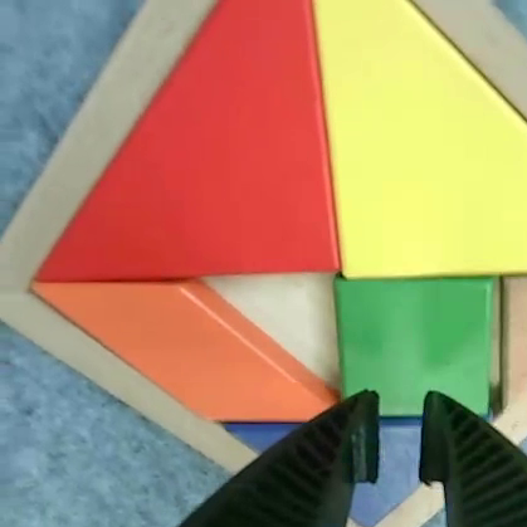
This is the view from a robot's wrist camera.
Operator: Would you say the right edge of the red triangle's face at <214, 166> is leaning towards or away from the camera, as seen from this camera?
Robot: towards
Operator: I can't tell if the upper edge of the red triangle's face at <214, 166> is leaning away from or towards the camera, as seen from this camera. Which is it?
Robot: towards
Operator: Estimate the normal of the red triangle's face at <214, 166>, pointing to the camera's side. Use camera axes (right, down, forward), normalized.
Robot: x=-0.26, y=0.33, z=-0.91
